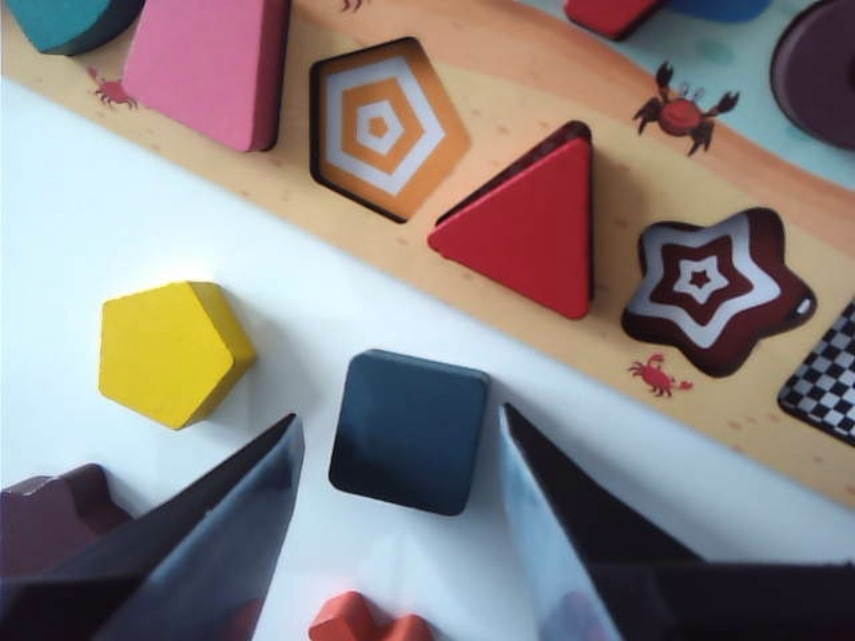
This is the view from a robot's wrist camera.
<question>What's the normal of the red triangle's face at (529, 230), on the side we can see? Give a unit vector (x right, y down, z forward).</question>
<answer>[-0.24, 0.35, -0.91]</answer>
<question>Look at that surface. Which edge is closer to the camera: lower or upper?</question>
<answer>The upper edge.</answer>
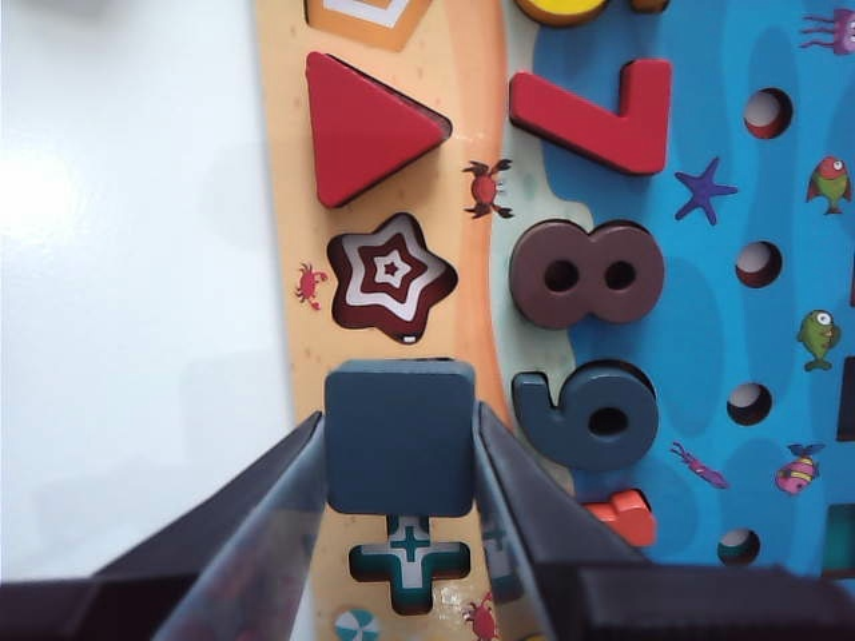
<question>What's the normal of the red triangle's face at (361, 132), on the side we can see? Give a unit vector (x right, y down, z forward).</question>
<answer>[0.02, 0.24, -0.97]</answer>
